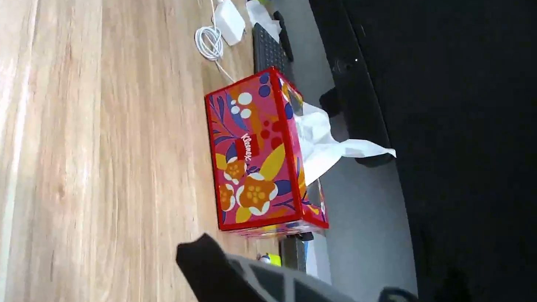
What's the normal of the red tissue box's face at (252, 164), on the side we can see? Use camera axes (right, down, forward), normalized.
[-0.38, -0.24, -0.89]

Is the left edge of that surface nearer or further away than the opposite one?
further away

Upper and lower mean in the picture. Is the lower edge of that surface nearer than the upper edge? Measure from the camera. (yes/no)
yes

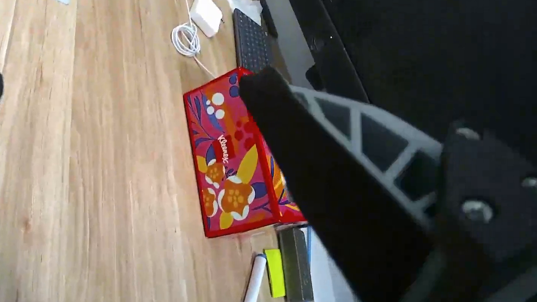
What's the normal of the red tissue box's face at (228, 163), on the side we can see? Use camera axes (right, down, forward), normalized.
[-0.45, -0.11, -0.88]

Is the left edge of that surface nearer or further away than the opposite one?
further away

